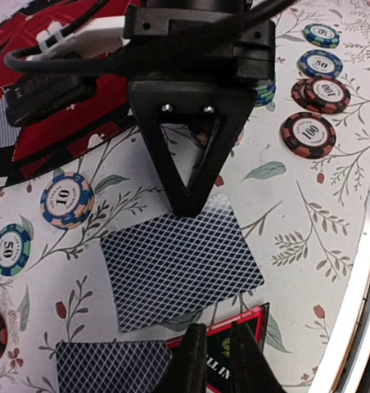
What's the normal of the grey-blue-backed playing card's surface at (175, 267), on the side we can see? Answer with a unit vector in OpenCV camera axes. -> x=-0.14, y=-0.43, z=-0.89
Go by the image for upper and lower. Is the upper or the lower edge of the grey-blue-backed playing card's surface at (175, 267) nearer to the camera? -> the lower edge
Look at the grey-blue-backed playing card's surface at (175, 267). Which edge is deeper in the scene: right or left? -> the left edge
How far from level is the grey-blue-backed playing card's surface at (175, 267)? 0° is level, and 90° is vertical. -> 0 degrees
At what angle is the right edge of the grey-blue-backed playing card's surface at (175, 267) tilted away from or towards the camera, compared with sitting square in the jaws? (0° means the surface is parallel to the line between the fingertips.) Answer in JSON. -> {"direction": "towards", "degrees": 2}
